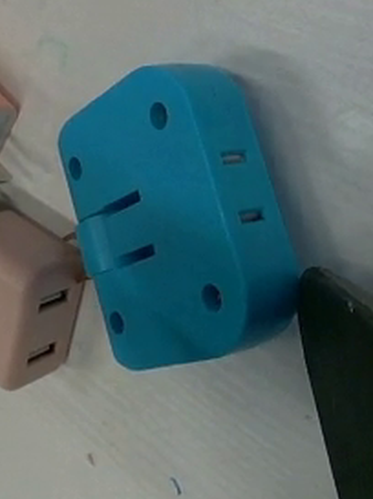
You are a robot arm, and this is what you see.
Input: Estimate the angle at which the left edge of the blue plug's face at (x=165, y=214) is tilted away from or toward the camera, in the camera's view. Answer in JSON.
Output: {"direction": "away", "degrees": 46}
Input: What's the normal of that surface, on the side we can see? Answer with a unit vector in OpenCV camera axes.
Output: (-0.69, 0.19, -0.70)
